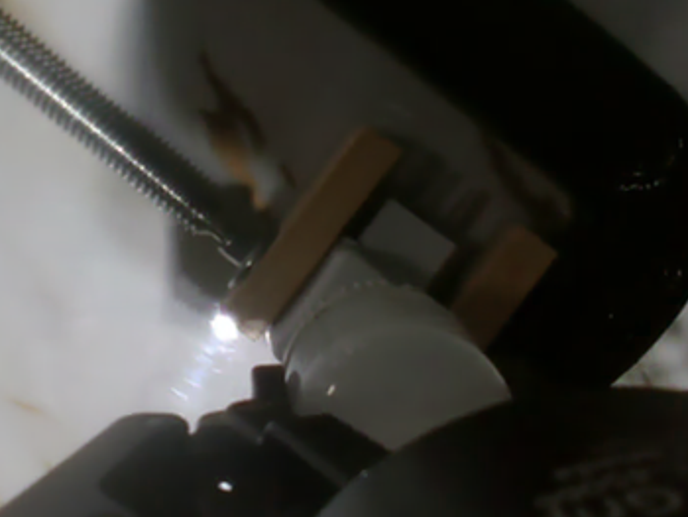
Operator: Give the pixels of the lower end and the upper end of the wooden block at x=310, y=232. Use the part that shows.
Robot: x=240, y=329 and x=381, y=134
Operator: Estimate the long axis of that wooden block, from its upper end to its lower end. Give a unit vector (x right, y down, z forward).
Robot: (-0.58, 0.81, 0.00)
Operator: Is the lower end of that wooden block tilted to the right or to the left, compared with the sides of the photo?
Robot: to the left
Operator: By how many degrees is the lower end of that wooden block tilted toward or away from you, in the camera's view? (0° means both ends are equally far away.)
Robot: 0 degrees
